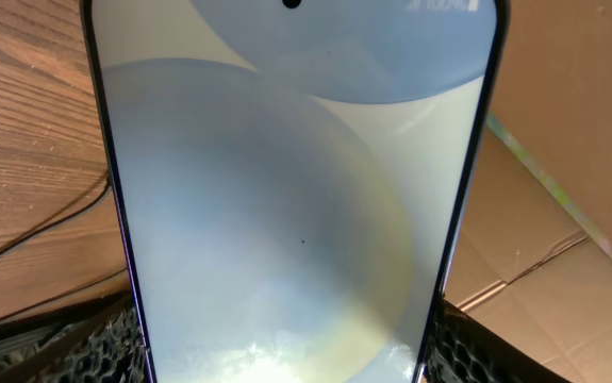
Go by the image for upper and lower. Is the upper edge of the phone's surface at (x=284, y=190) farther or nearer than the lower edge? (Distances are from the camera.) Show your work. Normal (right, down, forward): x=0.02, y=0.38, z=-0.93
Result: Nearer.
